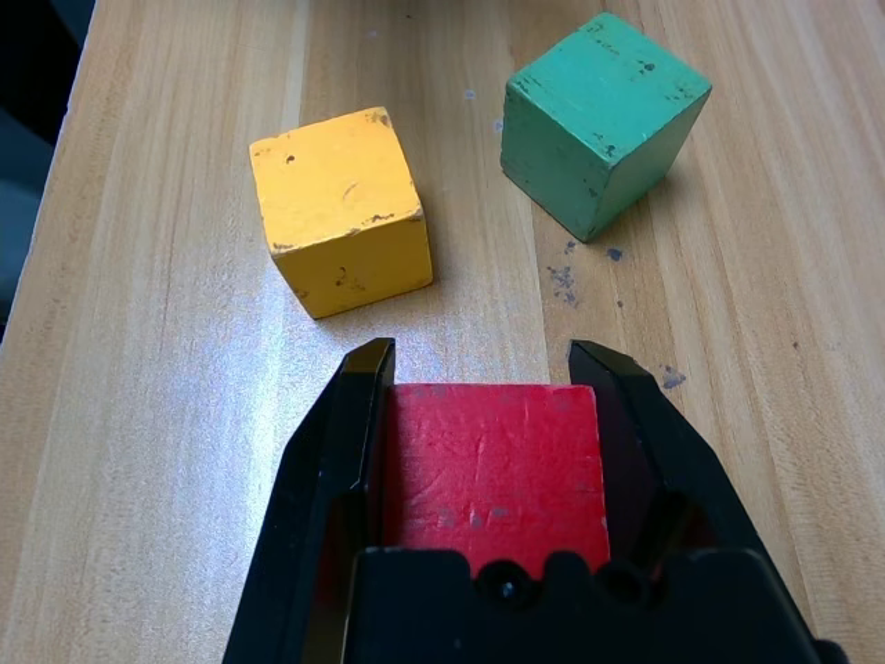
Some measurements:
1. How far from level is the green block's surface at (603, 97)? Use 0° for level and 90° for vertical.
1°
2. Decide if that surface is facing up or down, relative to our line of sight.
up
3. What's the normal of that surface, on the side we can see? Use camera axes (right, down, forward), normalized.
x=-0.05, y=-0.37, z=-0.93
